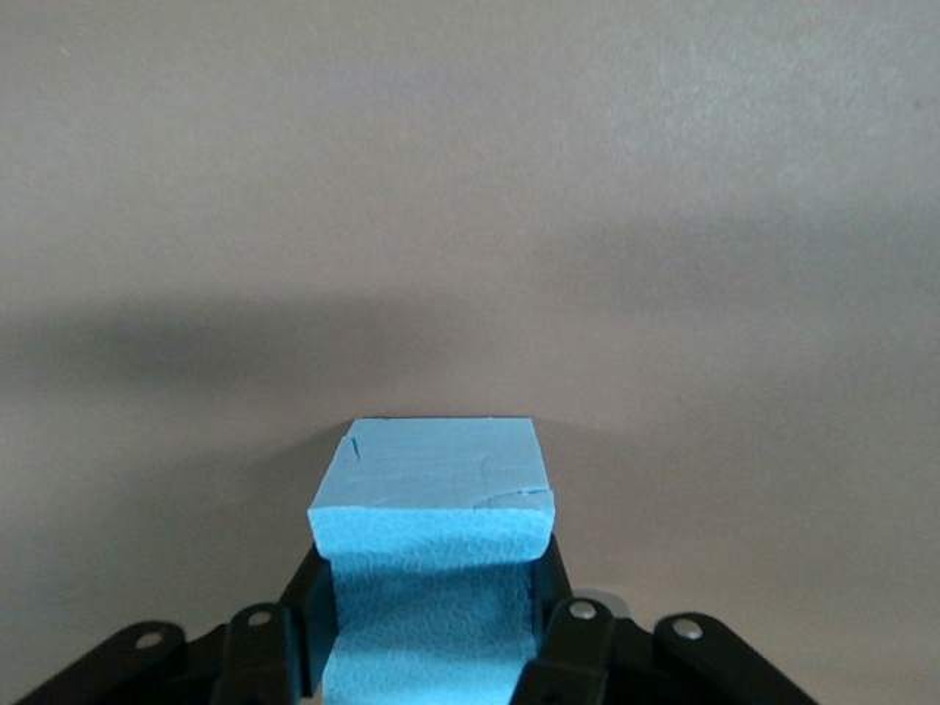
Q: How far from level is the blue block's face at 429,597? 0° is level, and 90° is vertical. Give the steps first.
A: Normal (right, down, forward): [-0.01, 0.24, -0.97]
Up: [0.00, 0.22, -0.98]
Result: 1 degree
